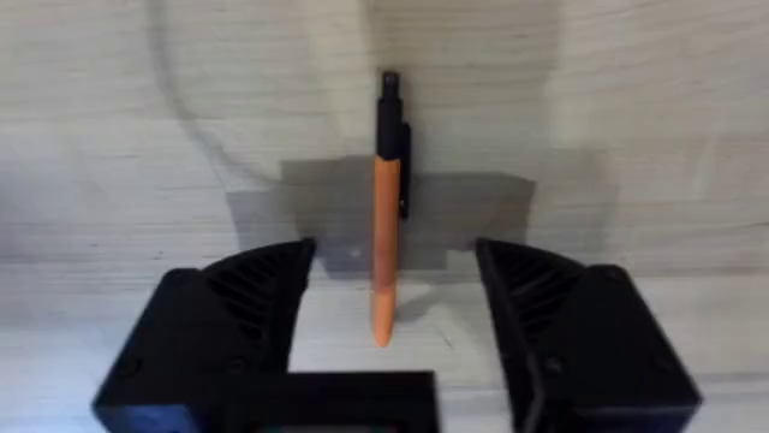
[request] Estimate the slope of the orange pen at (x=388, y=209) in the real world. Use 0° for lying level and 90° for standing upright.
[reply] 3 degrees
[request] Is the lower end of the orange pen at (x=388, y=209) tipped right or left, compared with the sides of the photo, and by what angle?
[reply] left by 3 degrees
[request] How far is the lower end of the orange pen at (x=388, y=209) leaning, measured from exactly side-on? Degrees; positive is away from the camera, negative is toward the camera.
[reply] 33
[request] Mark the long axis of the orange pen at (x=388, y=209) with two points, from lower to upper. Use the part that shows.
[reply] (x=380, y=345) and (x=396, y=72)
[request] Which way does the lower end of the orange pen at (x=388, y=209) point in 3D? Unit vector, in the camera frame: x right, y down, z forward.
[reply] (-0.04, 0.86, 0.51)
